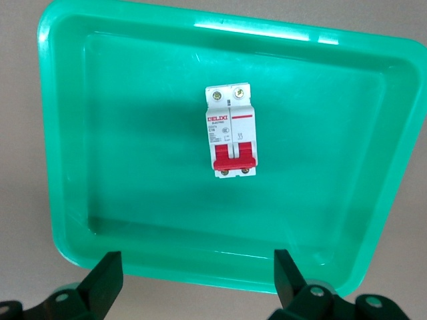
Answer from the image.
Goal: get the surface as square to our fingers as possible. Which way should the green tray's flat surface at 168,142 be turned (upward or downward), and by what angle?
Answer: Turn it 11° upward
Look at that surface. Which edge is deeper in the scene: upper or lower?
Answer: The lower edge
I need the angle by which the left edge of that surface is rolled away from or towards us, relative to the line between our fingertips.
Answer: 3° away from us
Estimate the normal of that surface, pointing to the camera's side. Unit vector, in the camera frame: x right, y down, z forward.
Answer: [-0.05, 0.30, -0.95]
